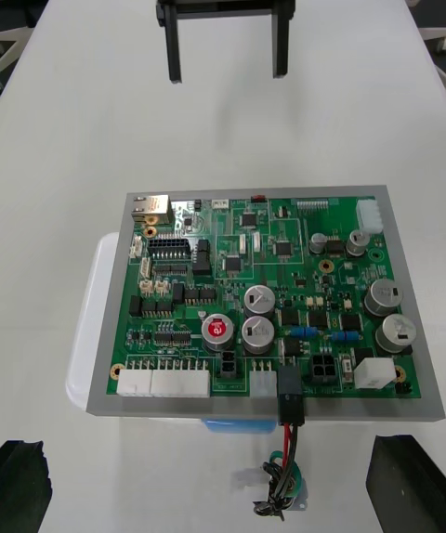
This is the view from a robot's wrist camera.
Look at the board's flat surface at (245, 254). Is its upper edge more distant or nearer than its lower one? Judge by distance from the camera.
More distant

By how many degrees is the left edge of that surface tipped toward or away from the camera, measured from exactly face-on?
2 degrees away from the camera

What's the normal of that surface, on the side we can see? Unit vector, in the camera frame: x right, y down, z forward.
(-0.08, -0.54, -0.84)

